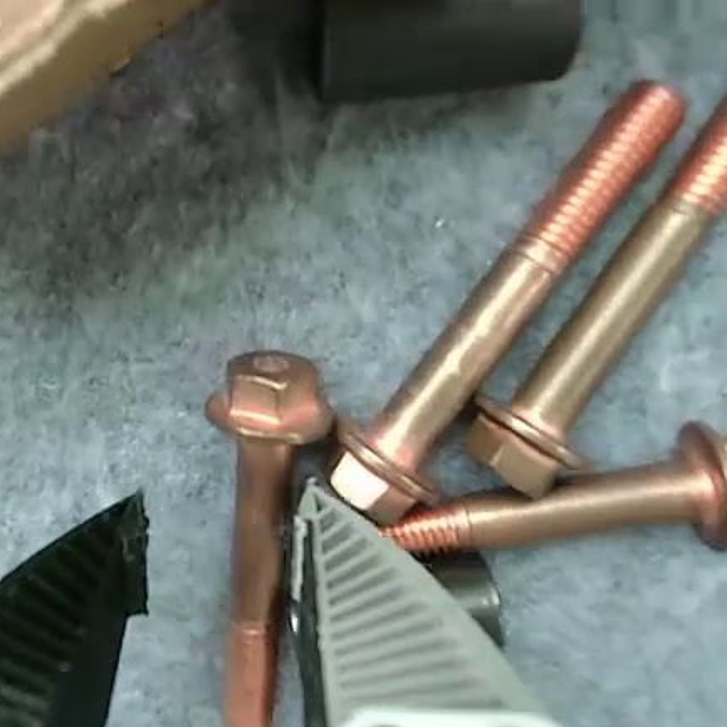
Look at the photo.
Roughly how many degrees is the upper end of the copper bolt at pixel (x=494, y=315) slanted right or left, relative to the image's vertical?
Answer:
Right by 37°
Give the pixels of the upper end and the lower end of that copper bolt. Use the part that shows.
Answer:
(x=667, y=88) and (x=349, y=503)
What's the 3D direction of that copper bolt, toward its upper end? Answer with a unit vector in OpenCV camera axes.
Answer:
[0.58, -0.81, -0.01]
